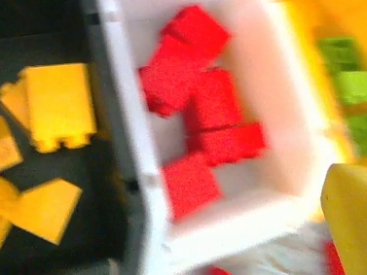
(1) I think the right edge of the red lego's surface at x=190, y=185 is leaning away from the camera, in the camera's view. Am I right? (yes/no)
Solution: Yes.
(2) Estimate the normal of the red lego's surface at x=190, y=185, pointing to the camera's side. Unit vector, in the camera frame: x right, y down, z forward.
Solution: x=0.41, y=-0.10, z=-0.91
